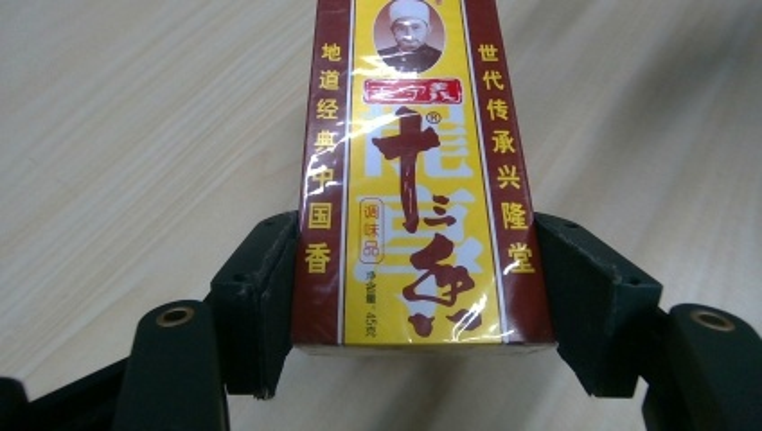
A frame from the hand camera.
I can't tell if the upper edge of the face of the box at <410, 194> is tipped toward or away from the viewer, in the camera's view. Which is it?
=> away
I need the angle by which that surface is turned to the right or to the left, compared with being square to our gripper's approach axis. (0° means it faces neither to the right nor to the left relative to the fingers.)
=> left by 1°
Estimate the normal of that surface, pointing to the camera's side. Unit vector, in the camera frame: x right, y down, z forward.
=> x=-0.01, y=-0.38, z=-0.93
